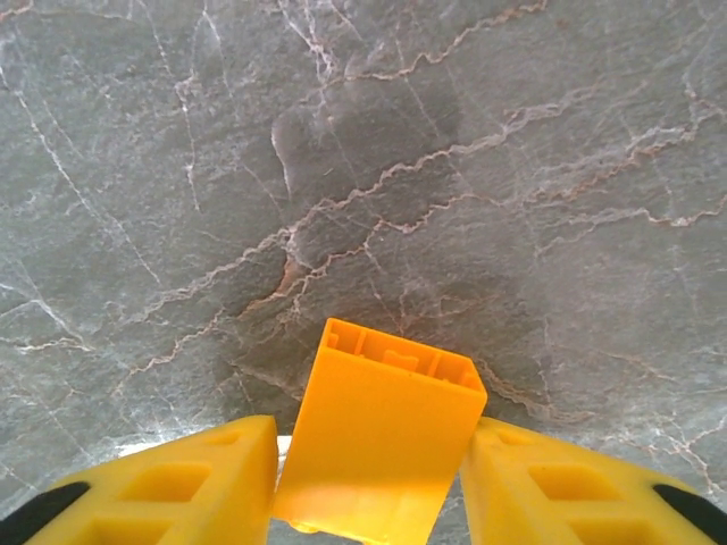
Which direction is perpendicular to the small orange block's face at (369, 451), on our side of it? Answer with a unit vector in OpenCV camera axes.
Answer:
(-0.05, 0.26, -0.96)
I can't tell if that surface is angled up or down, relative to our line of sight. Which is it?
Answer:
down
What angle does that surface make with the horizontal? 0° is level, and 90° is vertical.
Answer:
1°
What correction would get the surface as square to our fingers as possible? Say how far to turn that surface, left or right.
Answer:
turn it right by 3°
